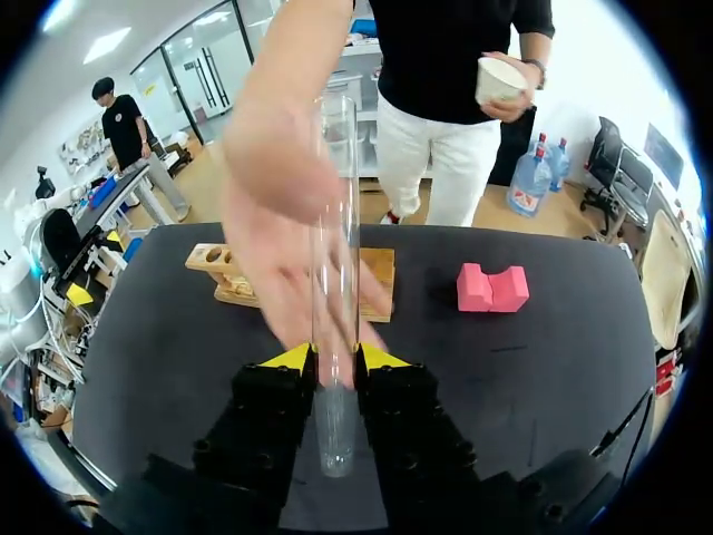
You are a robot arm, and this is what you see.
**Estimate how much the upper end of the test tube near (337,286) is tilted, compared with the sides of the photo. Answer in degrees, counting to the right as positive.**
2

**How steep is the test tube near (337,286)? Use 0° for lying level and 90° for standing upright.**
32 deg

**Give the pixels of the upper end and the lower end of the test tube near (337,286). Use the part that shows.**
(343,94) and (333,476)

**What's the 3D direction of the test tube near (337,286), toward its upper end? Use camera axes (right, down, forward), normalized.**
[0.02, -1.00, 0.06]

